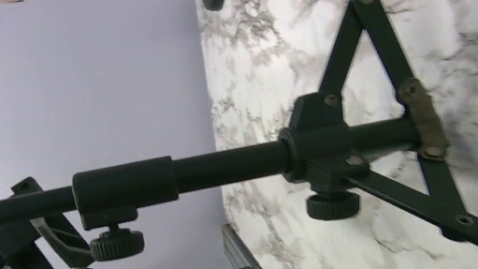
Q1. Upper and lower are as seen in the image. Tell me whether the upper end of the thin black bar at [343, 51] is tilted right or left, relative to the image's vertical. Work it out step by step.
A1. Ends: upper [358, 3]; lower [330, 94]
Result: right

